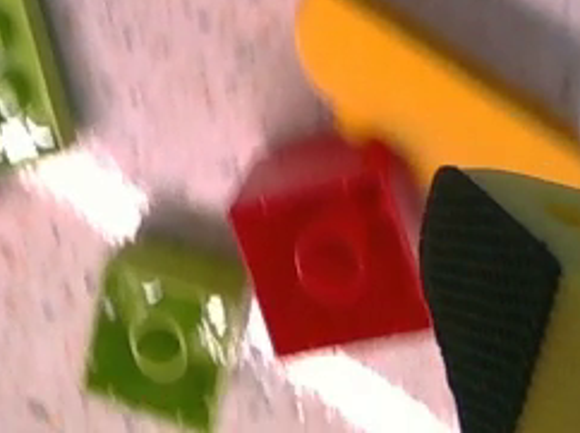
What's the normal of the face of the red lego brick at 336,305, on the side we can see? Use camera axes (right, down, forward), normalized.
x=-0.21, y=0.24, z=-0.95
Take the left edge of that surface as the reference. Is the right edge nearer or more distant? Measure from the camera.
nearer
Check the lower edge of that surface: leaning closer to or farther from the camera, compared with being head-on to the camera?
farther
